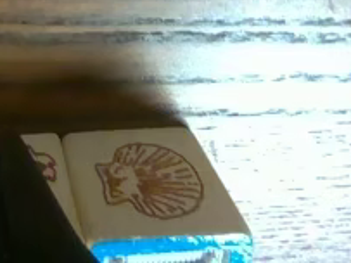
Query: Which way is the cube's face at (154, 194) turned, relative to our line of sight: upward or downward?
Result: upward
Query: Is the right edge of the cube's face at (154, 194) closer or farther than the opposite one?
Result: farther
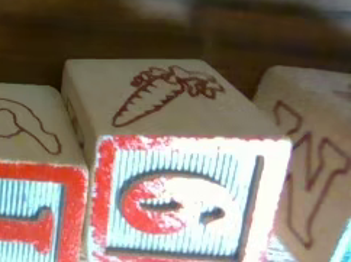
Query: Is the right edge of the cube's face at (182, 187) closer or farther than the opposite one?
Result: farther
